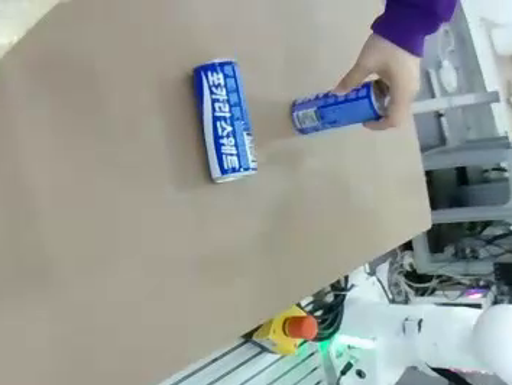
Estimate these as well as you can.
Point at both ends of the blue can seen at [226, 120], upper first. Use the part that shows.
[215, 60] and [235, 179]
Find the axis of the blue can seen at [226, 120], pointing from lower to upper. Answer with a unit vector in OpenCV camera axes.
(-0.15, -0.99, 0.04)
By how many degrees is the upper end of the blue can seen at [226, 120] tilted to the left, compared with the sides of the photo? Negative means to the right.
9
